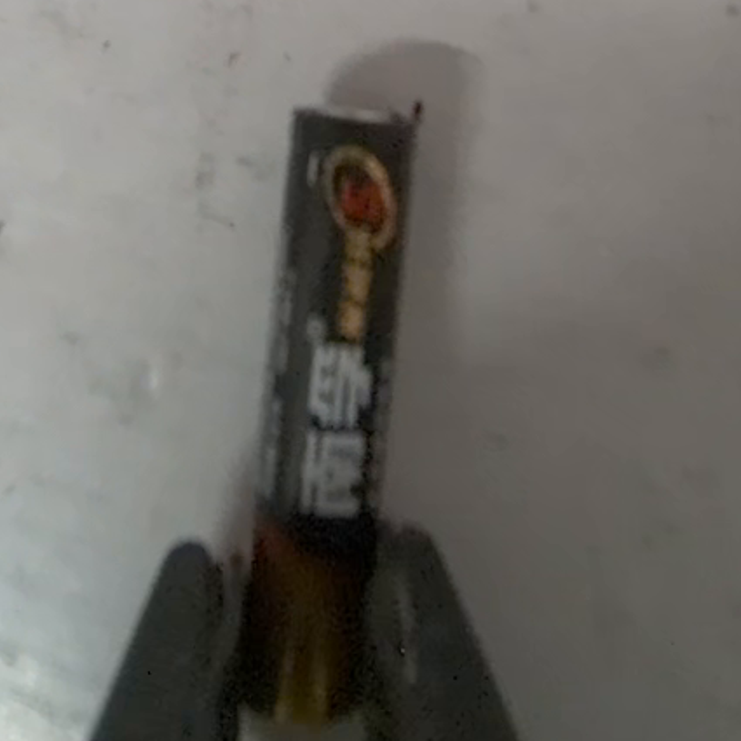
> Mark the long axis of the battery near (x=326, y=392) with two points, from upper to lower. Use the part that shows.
(x=350, y=109) and (x=297, y=722)
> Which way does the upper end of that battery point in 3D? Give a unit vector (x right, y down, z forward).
[0.10, -0.95, -0.29]
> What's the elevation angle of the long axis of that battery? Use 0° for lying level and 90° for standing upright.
2°
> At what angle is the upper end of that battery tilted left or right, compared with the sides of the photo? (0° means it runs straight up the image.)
right by 5°
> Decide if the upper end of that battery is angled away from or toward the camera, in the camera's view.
toward
